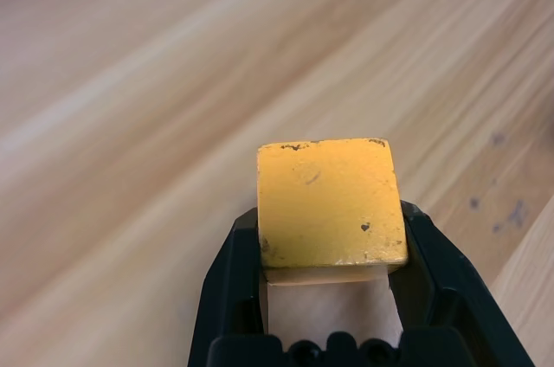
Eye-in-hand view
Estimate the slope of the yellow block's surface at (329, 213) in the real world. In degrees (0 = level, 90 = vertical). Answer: 5 degrees
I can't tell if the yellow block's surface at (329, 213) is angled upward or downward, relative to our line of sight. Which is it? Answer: up
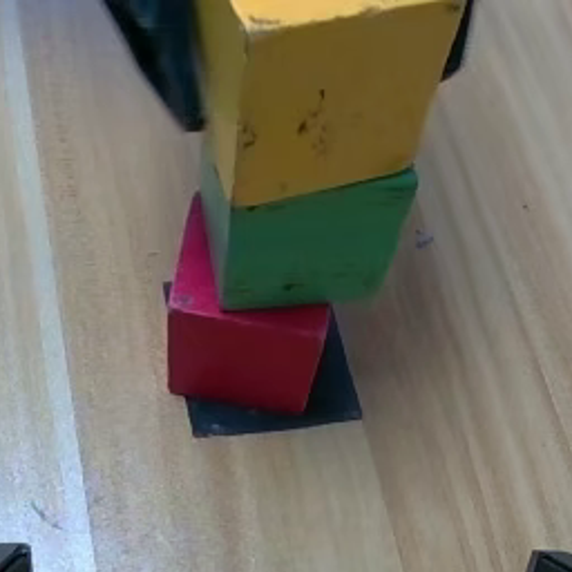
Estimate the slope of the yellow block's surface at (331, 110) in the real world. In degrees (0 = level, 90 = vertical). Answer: 87 degrees
